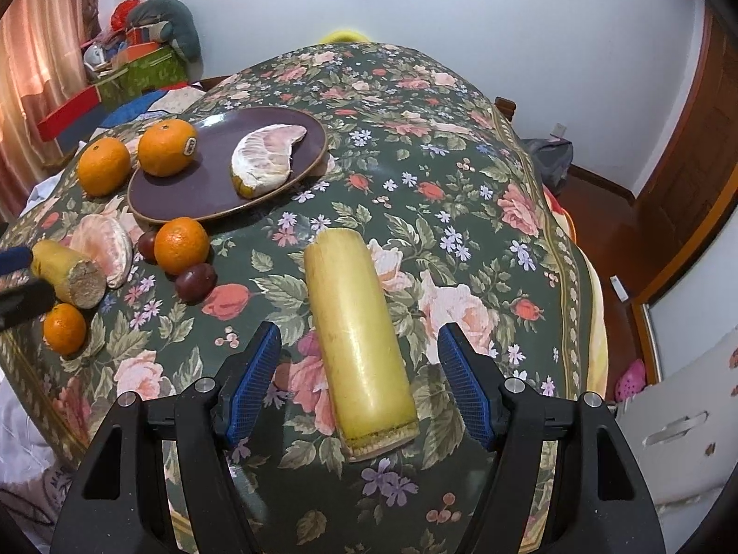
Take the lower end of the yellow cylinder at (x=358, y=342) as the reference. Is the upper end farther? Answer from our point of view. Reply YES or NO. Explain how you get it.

Ends: upper (x=328, y=229); lower (x=390, y=453)
Axis, lower to upper (right, down, forward): (-0.27, -0.83, 0.49)
Result: YES

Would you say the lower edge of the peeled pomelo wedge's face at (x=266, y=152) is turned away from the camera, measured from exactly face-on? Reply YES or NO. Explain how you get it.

Normal (right, down, forward): (0.28, -0.60, -0.75)
Result: NO

